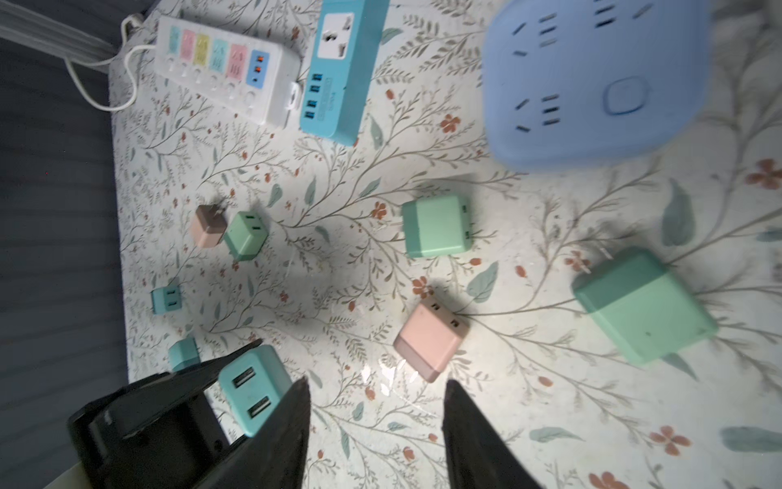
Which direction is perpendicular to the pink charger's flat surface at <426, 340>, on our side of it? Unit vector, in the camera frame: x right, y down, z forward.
x=-0.49, y=0.02, z=-0.87
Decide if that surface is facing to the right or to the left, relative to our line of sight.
Left
